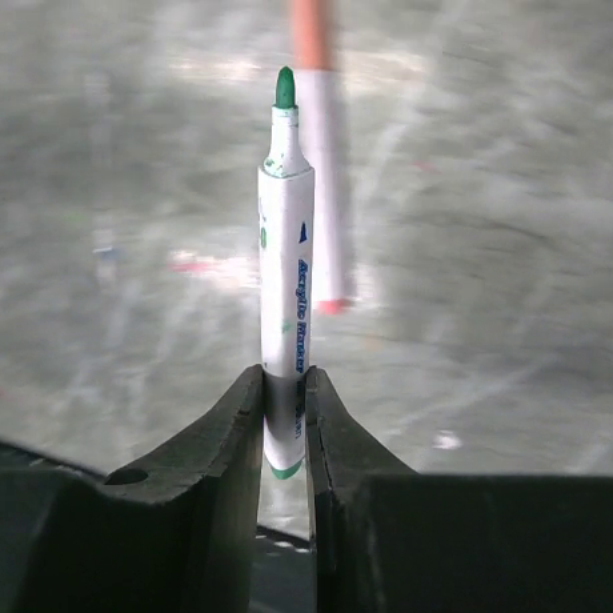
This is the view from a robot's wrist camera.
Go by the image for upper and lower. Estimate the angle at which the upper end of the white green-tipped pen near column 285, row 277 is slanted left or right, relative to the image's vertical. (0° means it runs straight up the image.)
0 degrees
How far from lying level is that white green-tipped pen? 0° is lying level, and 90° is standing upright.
7 degrees
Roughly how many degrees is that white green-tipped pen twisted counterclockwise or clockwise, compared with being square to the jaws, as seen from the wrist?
clockwise by 1 degree
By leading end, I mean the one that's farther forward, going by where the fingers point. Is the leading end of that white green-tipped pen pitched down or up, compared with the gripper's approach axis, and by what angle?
up by 64 degrees
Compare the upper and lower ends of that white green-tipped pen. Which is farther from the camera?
lower
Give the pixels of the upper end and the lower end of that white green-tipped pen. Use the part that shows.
column 286, row 67 and column 284, row 477
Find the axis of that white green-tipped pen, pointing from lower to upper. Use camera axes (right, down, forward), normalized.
(0.02, -0.92, -0.39)
